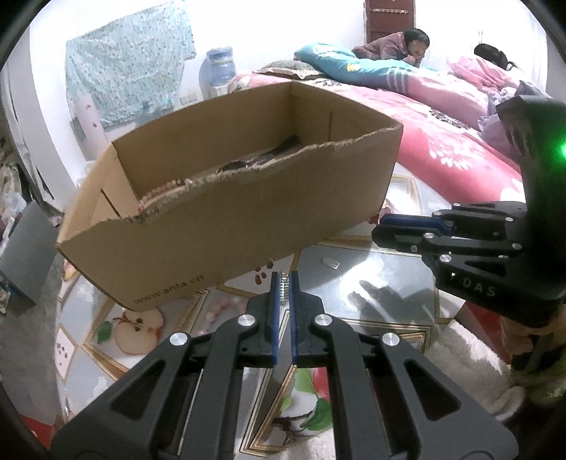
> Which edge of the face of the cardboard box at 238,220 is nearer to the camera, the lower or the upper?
upper
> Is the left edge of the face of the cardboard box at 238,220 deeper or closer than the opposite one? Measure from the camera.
closer
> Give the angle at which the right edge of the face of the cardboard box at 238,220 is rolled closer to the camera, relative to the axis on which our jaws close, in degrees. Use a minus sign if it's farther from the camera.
-25
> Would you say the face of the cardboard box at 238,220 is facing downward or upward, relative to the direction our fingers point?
down
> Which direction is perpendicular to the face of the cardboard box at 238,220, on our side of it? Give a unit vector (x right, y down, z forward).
(0.42, 0.68, -0.60)
